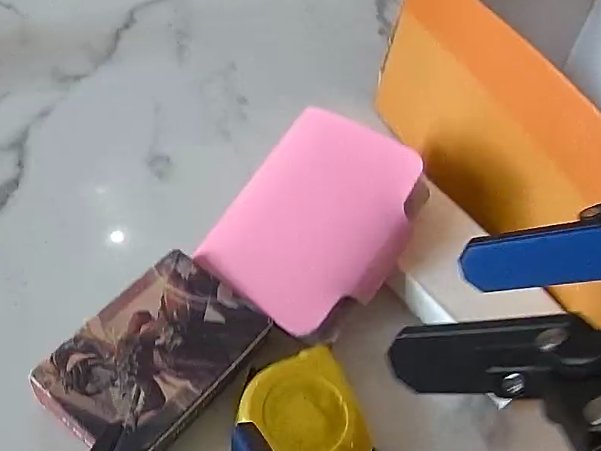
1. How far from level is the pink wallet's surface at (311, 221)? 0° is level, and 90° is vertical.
26 degrees
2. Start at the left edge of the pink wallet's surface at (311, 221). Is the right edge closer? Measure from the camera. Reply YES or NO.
YES
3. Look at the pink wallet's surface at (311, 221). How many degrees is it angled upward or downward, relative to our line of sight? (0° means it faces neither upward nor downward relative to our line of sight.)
27 degrees up
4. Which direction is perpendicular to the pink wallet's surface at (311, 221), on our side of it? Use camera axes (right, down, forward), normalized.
x=-0.18, y=-0.44, z=-0.88
